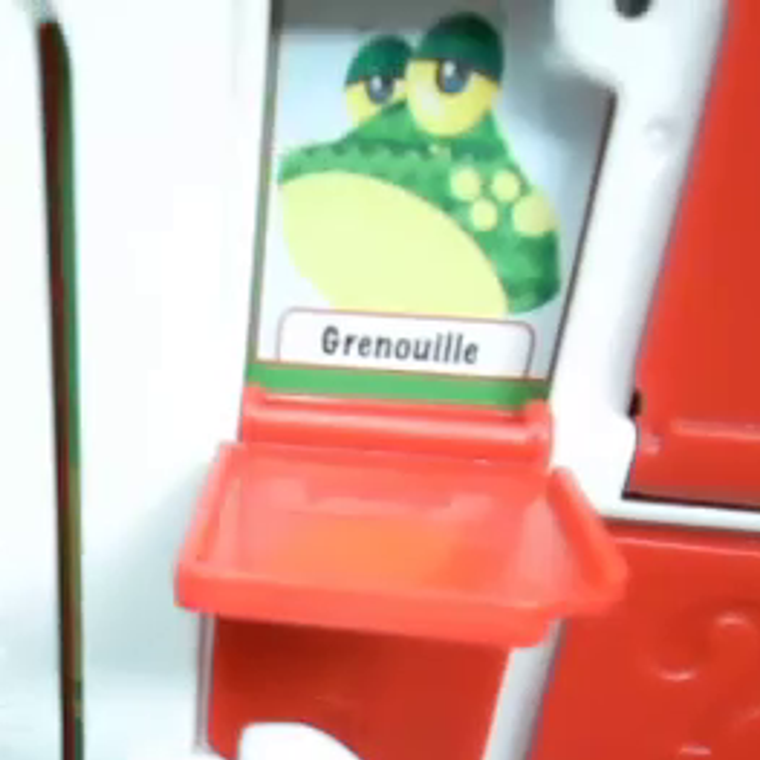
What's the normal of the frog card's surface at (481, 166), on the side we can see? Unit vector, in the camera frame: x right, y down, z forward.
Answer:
x=0.04, y=0.23, z=-0.97
